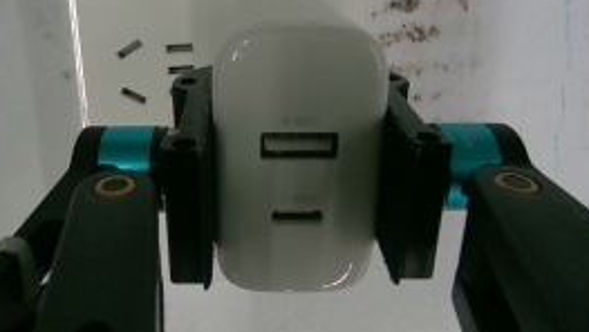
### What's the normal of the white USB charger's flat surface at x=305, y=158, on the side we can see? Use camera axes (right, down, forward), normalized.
(0.14, 0.40, -0.91)

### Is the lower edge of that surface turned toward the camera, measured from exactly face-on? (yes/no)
No.

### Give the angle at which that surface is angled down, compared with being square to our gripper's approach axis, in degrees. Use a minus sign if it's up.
-4

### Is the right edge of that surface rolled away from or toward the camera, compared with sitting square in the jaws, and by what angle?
Away by 1°.

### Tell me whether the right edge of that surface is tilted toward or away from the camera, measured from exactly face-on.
Away.

